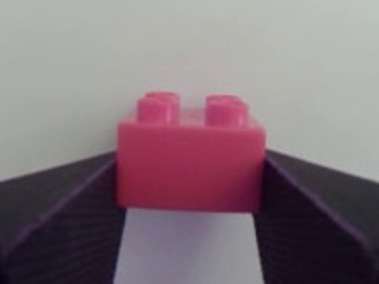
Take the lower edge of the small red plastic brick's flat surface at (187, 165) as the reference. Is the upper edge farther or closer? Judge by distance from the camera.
Closer
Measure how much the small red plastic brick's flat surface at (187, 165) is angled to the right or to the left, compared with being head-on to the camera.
3° to the left
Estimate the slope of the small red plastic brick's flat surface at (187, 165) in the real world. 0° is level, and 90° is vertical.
2°
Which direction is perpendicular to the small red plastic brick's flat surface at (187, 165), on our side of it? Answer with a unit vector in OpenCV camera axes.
[-0.05, 0.22, -0.98]
